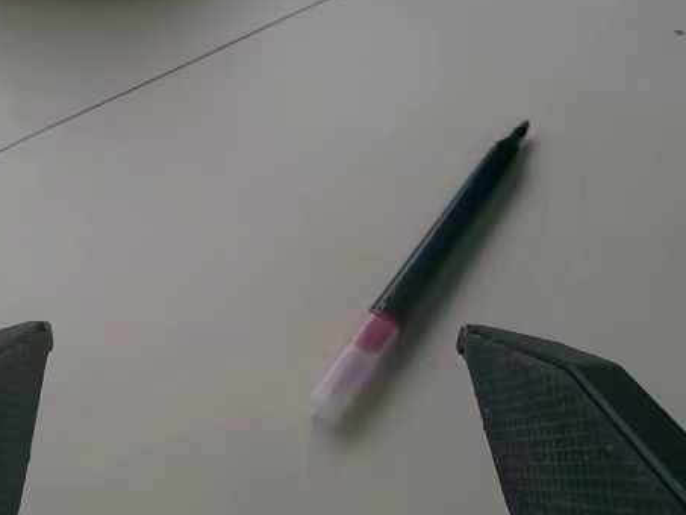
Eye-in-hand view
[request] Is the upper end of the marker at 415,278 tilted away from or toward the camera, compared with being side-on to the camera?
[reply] away
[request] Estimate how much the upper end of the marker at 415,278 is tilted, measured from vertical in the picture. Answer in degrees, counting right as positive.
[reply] 35
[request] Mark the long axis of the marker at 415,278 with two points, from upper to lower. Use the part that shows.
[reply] 524,120 and 317,419
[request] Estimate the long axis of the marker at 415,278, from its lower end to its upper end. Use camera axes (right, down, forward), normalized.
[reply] (0.50, -0.65, 0.58)
